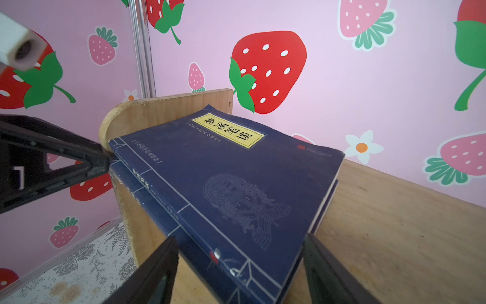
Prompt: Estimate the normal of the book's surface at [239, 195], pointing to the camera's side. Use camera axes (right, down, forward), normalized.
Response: x=0.04, y=-0.83, z=-0.55

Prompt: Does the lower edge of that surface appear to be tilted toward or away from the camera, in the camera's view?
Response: Toward.

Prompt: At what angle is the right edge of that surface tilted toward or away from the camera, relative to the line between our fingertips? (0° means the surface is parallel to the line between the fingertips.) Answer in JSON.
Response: {"direction": "away", "degrees": 2}

